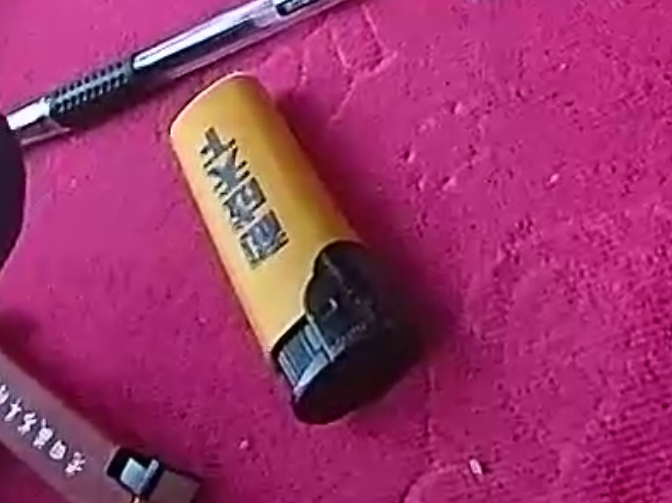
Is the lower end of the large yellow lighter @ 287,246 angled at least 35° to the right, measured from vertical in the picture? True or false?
false
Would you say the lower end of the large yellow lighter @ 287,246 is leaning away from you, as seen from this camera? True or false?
false
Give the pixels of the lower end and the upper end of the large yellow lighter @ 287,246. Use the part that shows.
366,405 and 213,82
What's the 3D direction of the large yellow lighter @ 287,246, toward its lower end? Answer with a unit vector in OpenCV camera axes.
x=0.34, y=0.67, z=-0.67
